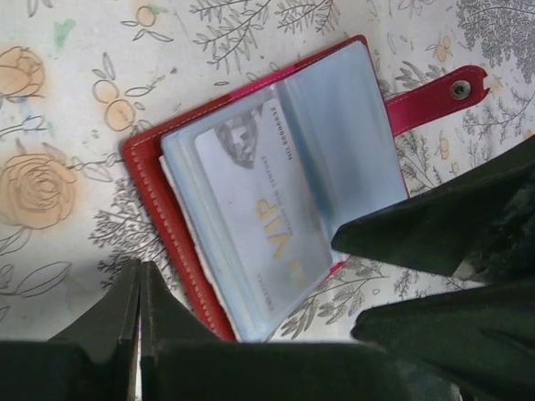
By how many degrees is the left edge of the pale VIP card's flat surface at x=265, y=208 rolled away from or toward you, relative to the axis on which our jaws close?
30° toward me.

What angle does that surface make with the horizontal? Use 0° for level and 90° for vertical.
3°.

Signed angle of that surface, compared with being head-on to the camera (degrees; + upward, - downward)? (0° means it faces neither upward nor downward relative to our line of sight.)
4

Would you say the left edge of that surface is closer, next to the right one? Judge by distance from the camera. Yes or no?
Yes.

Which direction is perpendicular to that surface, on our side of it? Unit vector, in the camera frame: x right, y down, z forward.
(0.73, -0.06, -0.68)

